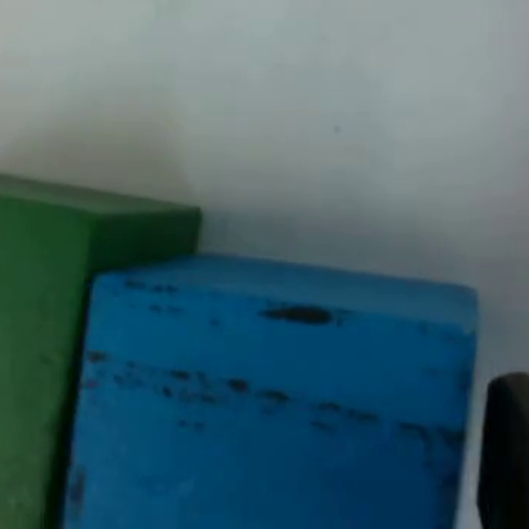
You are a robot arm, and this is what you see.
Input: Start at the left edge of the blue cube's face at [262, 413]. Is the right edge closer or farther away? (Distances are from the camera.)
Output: closer
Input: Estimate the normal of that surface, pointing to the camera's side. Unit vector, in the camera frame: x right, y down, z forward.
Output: [-0.20, 0.01, -0.98]
